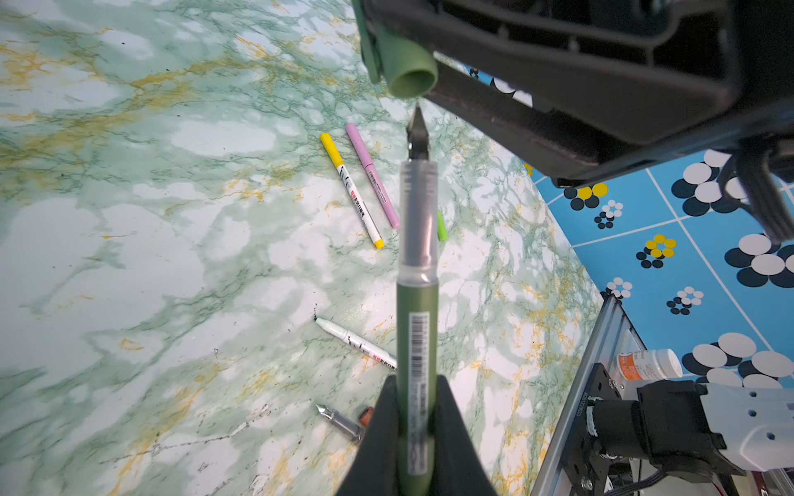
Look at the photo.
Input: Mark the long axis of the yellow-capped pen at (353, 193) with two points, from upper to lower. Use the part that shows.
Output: (323, 133) and (381, 248)
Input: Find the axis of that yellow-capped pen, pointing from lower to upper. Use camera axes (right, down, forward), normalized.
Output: x=-0.48, y=-0.87, z=0.09
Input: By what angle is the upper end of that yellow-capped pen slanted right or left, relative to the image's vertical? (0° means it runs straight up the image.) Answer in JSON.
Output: {"direction": "left", "degrees": 27}
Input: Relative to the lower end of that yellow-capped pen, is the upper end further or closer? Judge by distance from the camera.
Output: Further
